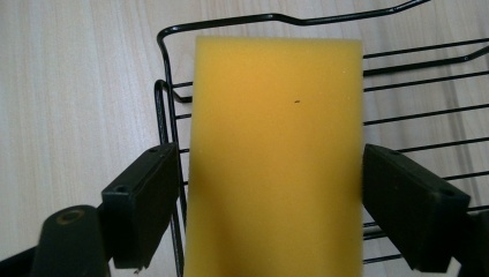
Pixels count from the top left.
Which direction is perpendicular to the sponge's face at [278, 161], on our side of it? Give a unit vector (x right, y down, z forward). (0.00, -0.08, -1.00)
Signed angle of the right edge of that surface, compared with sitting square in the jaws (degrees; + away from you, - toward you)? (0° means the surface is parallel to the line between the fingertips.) 0
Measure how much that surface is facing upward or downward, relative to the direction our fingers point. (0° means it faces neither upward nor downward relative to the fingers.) 22 degrees upward
